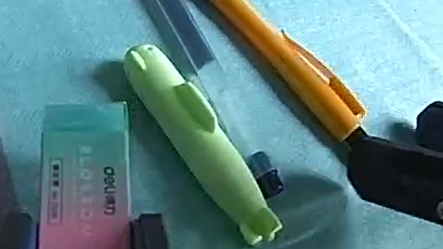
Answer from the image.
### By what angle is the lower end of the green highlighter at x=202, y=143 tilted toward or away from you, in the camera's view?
15 deg toward

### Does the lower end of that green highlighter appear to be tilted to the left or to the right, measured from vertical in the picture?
right

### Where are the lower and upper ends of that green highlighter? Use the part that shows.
x=269, y=241 and x=133, y=46

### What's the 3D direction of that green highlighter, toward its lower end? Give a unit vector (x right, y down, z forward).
[0.57, 0.78, -0.25]

